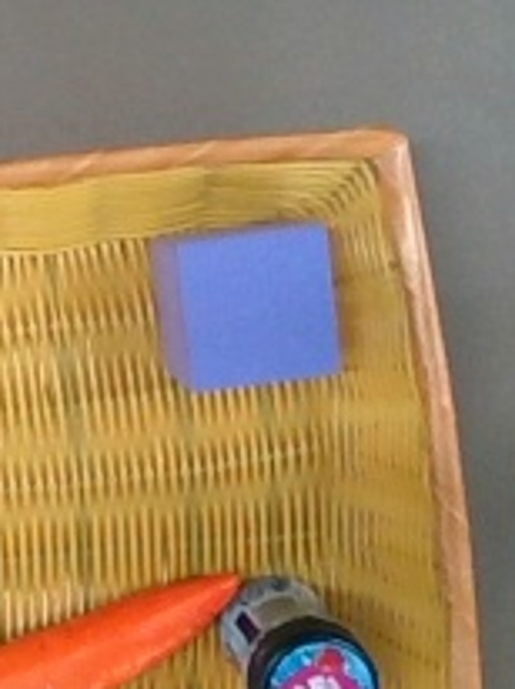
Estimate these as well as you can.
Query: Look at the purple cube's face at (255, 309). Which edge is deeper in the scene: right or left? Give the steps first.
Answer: Normal (right, down, forward): x=0.23, y=0.08, z=-0.97
Result: The right edge.
